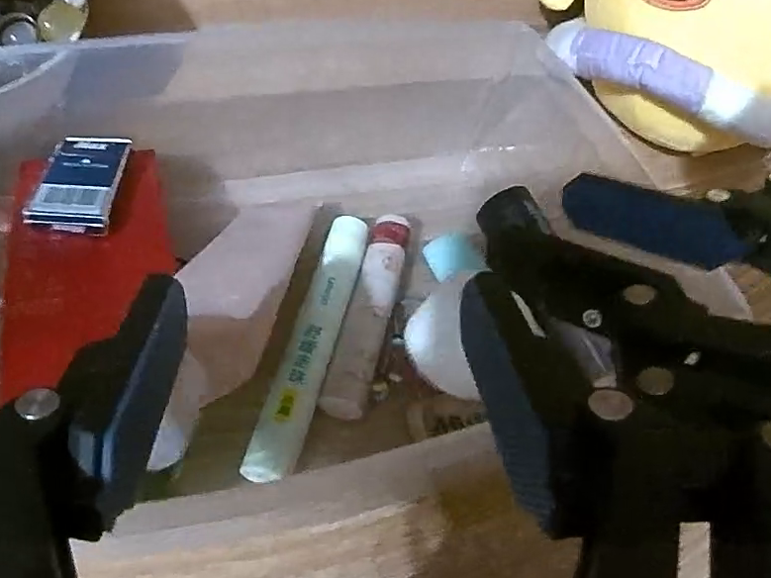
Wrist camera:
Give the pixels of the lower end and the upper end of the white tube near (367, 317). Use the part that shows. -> (336, 418) and (396, 215)
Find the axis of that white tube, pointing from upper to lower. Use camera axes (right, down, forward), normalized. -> (-0.22, 0.82, -0.53)
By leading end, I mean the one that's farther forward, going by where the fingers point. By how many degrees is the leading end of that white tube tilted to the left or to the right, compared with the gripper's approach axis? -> 19 degrees right
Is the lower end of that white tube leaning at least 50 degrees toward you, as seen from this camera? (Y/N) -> N
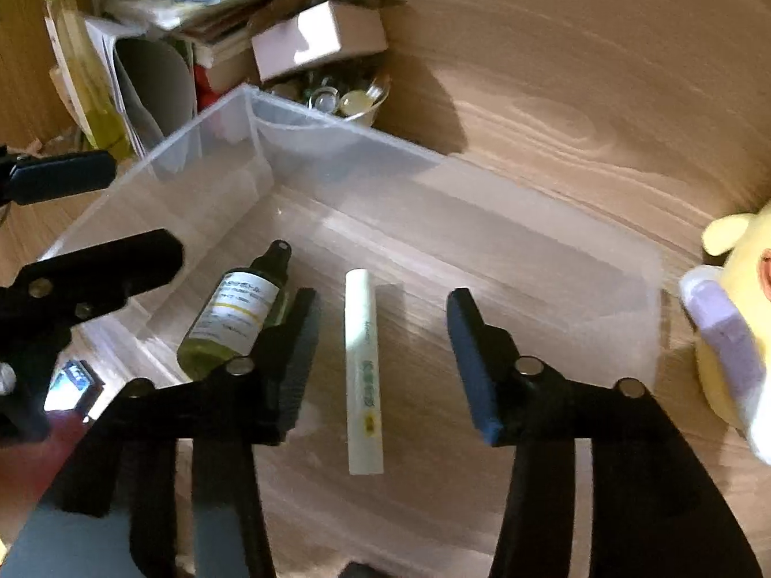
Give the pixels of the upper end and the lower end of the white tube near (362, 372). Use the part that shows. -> (359, 269) and (366, 474)
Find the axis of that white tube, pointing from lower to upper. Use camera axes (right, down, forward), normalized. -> (-0.05, -0.91, 0.41)
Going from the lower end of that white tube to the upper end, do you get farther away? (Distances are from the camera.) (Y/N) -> Y
